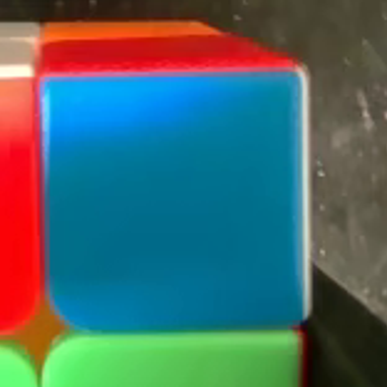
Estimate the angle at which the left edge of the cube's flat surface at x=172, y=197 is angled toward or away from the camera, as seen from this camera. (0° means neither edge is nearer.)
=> Toward by 10°
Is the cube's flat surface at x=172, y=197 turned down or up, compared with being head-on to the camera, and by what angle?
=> Down by 14°
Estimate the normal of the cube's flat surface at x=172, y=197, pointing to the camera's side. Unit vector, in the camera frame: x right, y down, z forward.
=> (0.20, 0.23, -0.95)
